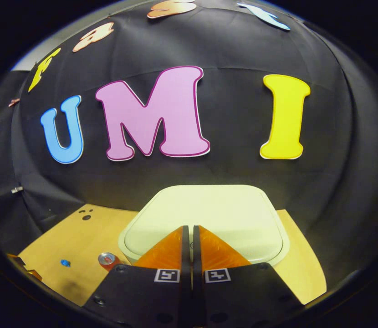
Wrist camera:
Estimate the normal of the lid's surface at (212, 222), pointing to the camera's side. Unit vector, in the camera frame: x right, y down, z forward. x=-0.06, y=-0.96, z=-0.28
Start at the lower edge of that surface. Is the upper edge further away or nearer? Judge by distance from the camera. Further away
